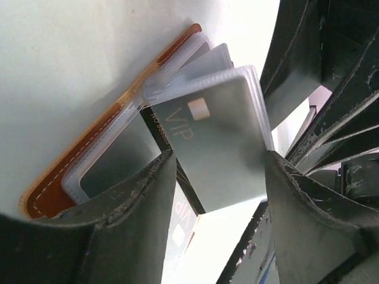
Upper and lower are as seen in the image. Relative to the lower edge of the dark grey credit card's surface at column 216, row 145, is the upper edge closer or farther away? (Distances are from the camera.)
closer
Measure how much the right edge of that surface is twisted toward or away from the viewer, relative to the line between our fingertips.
away by 4 degrees
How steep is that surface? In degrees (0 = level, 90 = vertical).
66 degrees
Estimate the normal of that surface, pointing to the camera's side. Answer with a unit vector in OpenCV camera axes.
[-0.03, 0.56, -0.83]
